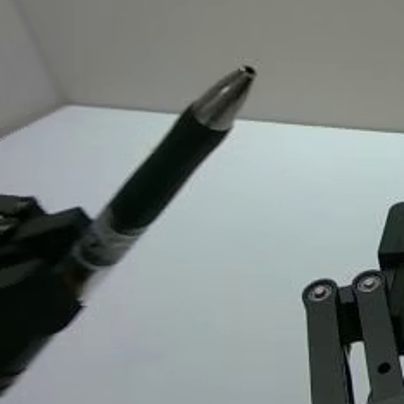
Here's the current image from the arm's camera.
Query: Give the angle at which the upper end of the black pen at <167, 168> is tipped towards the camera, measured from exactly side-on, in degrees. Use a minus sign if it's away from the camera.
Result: 44
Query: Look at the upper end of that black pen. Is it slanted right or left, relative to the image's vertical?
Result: right
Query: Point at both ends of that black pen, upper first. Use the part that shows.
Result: <250, 66> and <69, 287>
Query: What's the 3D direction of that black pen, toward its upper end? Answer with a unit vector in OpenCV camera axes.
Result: x=0.45, y=-0.58, z=-0.68
